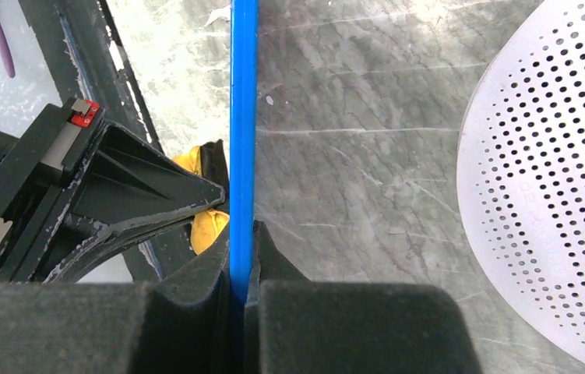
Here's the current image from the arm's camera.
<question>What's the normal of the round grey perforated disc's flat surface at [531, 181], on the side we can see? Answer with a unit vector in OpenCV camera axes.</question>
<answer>x=-0.41, y=0.22, z=-0.89</answer>
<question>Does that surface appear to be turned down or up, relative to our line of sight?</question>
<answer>Down.</answer>
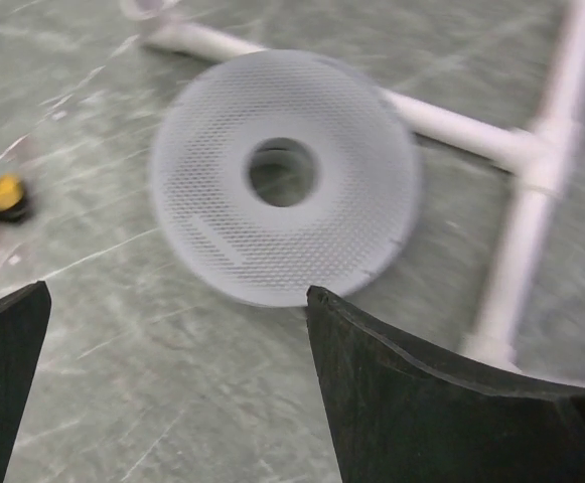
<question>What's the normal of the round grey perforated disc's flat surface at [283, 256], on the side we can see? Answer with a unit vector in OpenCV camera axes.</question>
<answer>x=0.16, y=-0.16, z=-0.97</answer>
